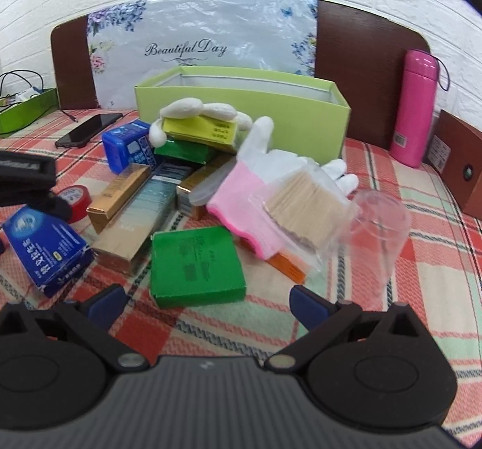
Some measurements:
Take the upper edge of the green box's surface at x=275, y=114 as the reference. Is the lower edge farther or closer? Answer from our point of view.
Farther.
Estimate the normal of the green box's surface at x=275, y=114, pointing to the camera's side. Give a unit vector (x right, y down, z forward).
x=-0.23, y=0.69, z=-0.69
